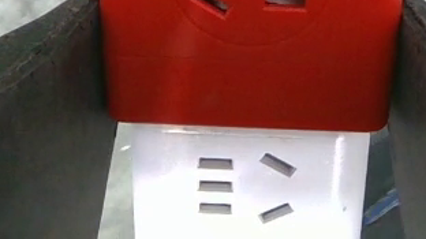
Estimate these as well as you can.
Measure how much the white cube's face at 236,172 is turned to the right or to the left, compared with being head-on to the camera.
0°
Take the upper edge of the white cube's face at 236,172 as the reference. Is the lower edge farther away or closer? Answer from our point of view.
Farther away
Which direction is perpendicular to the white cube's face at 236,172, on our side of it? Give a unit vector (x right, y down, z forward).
(-0.04, 0.56, -0.82)
